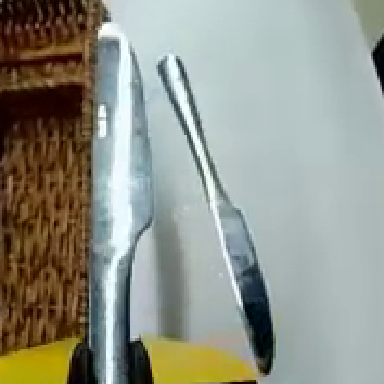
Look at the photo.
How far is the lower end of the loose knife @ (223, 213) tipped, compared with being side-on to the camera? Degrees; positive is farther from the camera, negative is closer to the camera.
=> -14
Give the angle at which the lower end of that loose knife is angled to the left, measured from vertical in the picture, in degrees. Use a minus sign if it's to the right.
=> -19
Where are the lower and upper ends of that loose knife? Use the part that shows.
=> (274, 372) and (163, 56)
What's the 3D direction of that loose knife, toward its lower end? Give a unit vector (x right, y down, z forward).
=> (0.32, 0.91, -0.28)
